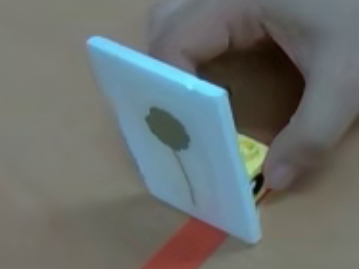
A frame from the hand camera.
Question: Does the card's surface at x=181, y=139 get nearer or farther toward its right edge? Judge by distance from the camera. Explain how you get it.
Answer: Normal (right, down, forward): (-0.60, 0.65, -0.46)
Result: Nearer

